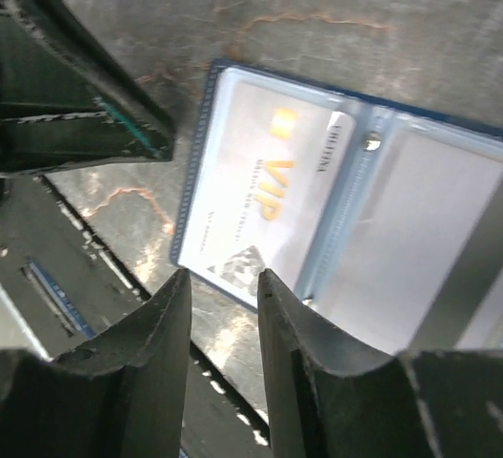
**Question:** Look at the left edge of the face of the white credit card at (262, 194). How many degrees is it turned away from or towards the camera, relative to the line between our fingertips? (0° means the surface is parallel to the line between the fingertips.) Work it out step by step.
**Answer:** Normal (right, down, forward): (-0.52, 0.14, -0.84)
Line between the fingertips: (1.00, 0.00, 0.05)
Result: Away by 34 deg

